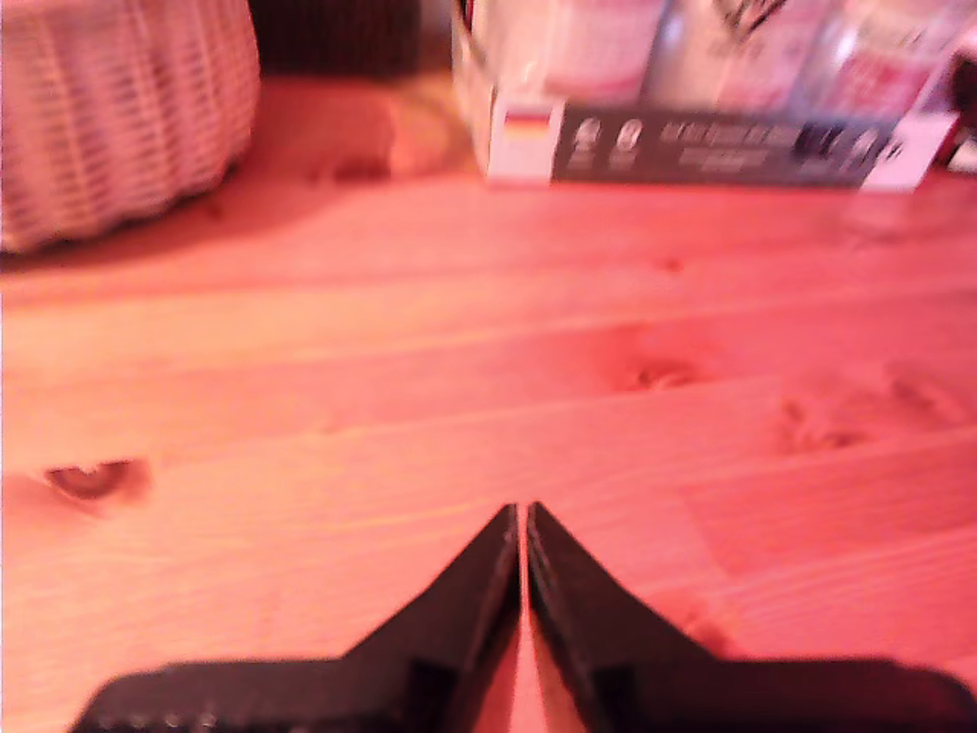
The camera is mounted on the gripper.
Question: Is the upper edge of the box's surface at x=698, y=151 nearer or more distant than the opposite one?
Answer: Nearer.

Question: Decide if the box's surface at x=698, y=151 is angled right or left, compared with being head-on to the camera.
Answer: Right.

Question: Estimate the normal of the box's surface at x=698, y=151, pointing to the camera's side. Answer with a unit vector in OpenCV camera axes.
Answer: x=0.14, y=0.73, z=-0.67

